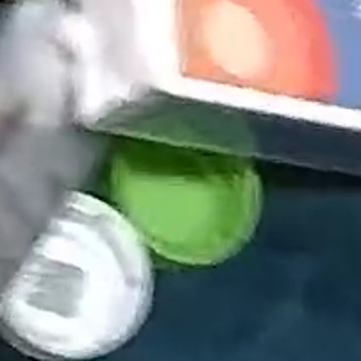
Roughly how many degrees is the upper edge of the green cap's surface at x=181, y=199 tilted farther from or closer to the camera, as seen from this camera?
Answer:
6° closer
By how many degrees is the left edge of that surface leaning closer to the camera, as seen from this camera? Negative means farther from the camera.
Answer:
26
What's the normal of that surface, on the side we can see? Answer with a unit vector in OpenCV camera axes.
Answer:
(0.44, 0.08, -0.89)
